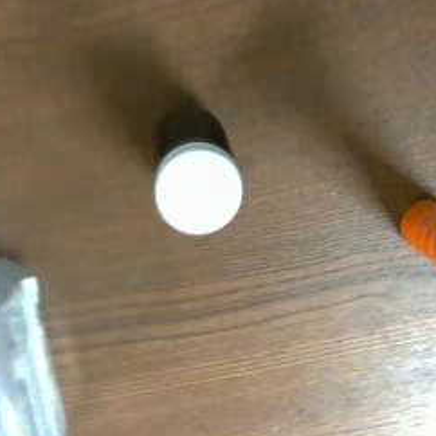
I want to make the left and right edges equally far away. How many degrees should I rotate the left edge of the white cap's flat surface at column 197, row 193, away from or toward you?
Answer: Turn it away from me by 1°.
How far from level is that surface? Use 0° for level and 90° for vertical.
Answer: 0°.
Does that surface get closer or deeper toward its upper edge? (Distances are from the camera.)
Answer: Closer.
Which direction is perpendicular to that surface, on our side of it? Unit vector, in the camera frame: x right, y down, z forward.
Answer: x=0.05, y=0.23, z=-0.97
